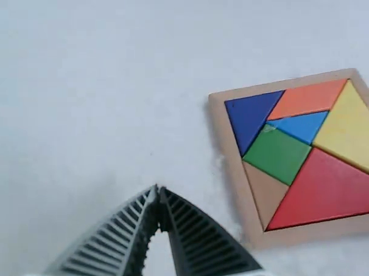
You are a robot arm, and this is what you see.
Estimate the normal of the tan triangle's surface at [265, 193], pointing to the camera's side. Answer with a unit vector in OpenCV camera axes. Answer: (-0.11, -0.46, -0.88)
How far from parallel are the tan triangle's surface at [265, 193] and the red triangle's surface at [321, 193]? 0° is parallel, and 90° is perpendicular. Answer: 0 degrees
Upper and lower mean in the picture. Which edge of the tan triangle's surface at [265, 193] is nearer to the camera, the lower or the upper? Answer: lower
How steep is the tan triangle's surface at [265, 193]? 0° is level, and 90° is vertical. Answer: 2 degrees
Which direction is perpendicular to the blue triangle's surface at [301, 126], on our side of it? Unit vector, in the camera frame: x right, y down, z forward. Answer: (-0.09, -0.52, -0.85)
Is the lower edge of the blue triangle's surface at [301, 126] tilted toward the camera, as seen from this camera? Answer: yes
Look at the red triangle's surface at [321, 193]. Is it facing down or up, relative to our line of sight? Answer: up
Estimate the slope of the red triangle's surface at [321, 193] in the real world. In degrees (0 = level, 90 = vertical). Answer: 2 degrees
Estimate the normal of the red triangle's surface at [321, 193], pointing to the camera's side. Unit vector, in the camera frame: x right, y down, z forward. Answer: (-0.10, -0.46, -0.88)
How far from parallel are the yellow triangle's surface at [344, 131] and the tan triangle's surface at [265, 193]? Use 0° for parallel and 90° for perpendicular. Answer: 3 degrees
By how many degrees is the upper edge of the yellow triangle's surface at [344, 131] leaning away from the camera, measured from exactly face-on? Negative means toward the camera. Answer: 32
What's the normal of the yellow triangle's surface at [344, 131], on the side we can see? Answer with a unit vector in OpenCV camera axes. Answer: (-0.06, -0.48, -0.88)
